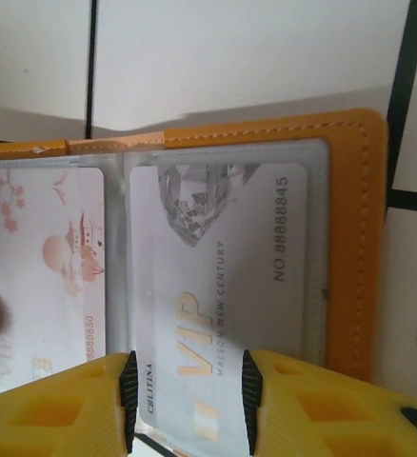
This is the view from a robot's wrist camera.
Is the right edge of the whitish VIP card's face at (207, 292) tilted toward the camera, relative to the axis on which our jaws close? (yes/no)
Yes.
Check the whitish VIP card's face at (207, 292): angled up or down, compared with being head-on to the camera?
Down.
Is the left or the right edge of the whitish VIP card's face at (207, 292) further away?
The left edge.
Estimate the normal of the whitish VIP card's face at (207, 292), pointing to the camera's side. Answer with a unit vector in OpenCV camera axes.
[-0.50, 0.16, -0.85]
